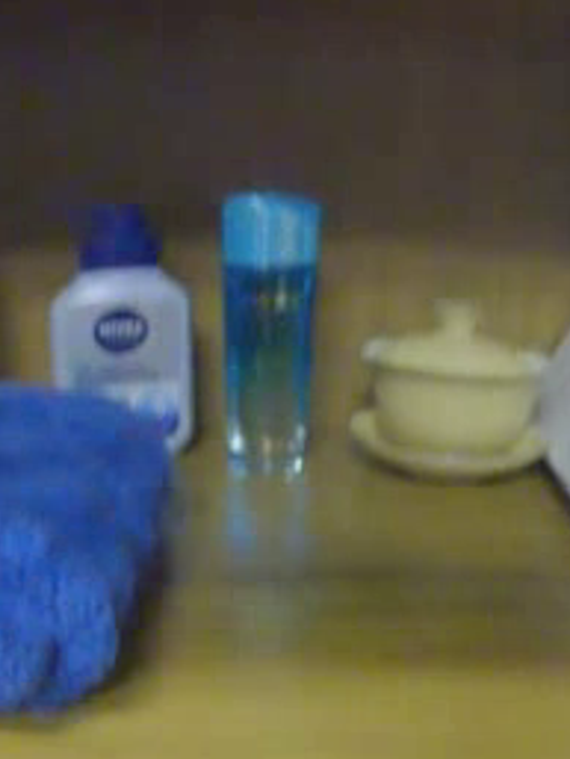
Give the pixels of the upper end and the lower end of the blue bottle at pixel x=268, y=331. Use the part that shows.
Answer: x=271, y=189 and x=268, y=474
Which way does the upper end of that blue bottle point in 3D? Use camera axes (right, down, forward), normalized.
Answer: x=0.00, y=-0.98, z=-0.18
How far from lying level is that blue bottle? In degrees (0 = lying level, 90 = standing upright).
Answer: 82°.
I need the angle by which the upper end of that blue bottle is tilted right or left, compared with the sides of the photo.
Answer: 1° right.
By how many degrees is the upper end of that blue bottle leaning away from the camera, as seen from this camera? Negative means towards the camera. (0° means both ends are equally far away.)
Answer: -7
